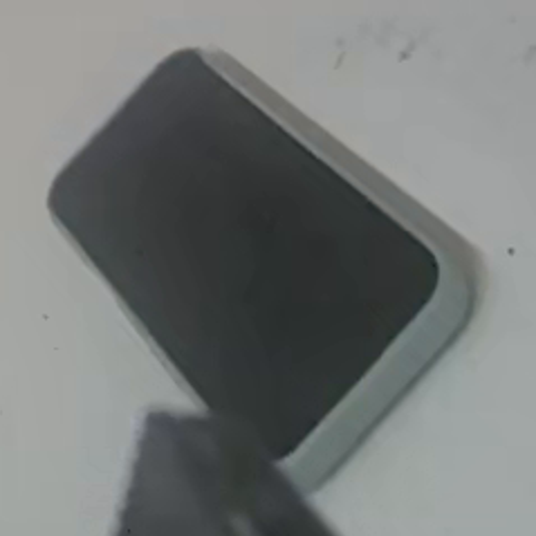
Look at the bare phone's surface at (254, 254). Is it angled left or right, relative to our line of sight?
Left
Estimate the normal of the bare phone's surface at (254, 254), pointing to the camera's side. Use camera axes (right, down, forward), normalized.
[-0.53, -0.54, -0.66]
